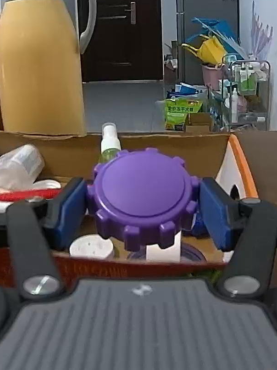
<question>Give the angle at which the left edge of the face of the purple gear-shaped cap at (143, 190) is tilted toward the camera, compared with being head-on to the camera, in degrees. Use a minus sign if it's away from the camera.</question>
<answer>0</answer>
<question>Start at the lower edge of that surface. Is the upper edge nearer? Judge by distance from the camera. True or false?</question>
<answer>false</answer>
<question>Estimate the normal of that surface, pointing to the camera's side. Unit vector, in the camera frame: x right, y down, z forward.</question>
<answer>x=-0.01, y=-0.58, z=-0.81</answer>
